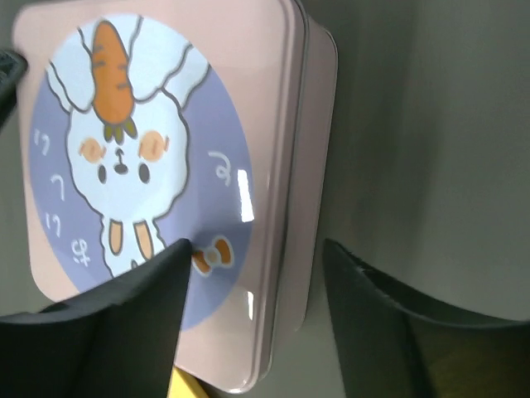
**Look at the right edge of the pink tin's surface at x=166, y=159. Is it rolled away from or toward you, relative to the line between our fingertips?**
toward

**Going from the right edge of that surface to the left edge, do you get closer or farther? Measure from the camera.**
farther

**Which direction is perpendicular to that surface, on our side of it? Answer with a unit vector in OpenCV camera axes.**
(-0.45, 0.15, -0.88)

